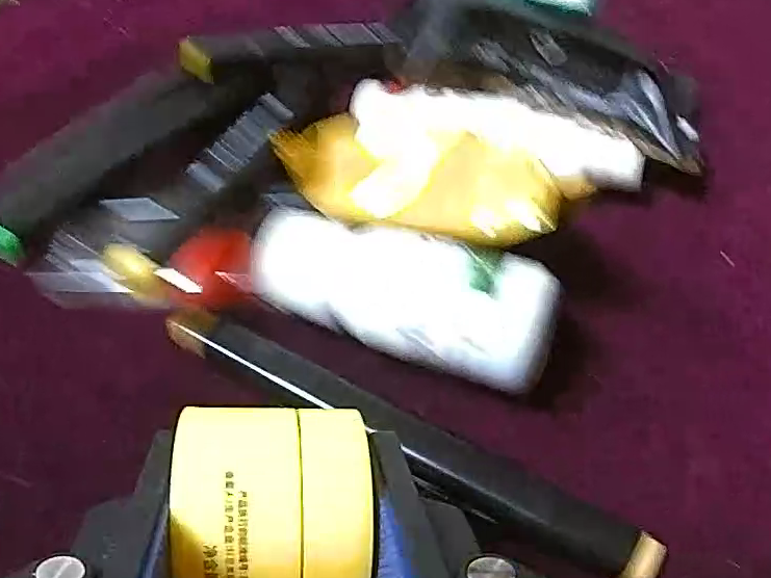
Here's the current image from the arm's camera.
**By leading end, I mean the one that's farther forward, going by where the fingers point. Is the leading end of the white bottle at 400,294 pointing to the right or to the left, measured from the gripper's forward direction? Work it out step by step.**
Ends: left 246,249; right 553,341
Axis, right to left (right, down, forward): [-0.89, -0.26, 0.36]
Fingers: [-0.17, -0.25, 0.95]
Result: to the left

